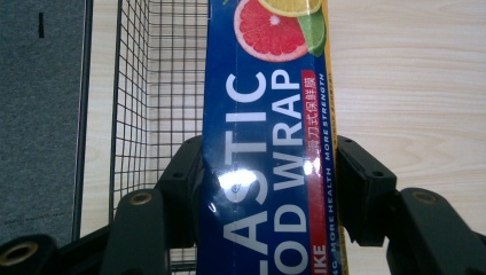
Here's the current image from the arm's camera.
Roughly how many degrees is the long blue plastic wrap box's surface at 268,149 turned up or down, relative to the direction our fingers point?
up by 30°
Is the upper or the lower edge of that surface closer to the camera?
the lower edge
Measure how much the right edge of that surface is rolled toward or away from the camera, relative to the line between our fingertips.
toward the camera by 4°
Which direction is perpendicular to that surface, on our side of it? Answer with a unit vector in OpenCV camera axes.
[-0.07, -0.22, -0.97]
